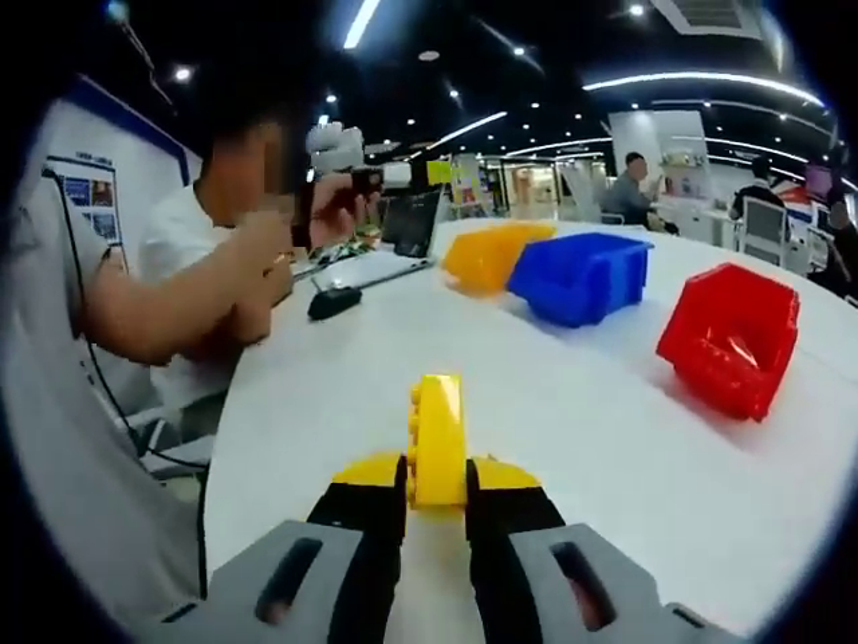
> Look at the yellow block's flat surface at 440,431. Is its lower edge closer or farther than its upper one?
closer
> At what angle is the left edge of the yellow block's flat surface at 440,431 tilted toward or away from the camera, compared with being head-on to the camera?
0 degrees
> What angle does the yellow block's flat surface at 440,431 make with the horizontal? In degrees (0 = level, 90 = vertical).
15 degrees
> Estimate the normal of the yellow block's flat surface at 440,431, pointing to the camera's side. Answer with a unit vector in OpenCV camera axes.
(-0.03, -0.80, -0.60)
